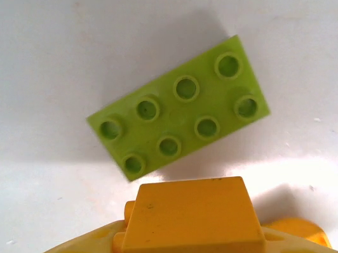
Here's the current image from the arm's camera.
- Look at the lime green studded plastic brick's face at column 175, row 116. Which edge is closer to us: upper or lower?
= upper
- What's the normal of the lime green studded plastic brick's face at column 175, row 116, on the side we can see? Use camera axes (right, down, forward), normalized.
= (-0.09, 0.23, -0.97)
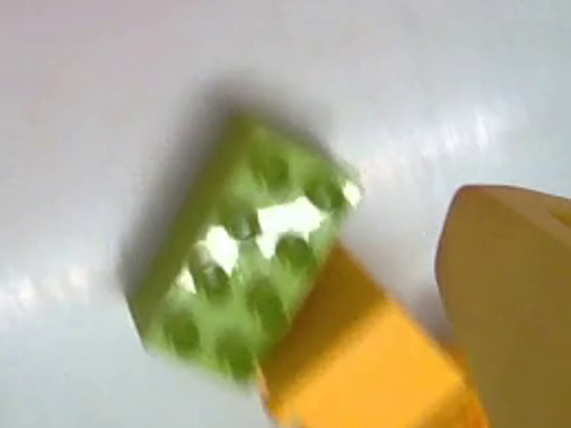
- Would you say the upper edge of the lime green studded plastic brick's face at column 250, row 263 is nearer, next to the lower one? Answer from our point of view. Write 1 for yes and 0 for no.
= 1
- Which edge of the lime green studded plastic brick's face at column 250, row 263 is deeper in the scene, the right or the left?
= right
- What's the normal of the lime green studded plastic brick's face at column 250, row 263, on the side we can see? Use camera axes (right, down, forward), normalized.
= (0.31, 0.38, -0.87)
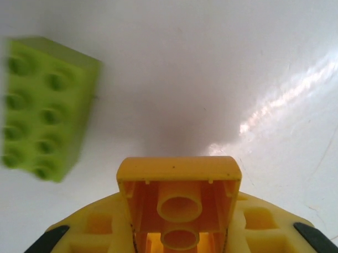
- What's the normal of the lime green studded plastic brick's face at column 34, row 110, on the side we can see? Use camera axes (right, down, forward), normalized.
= (-0.11, 0.42, -0.90)
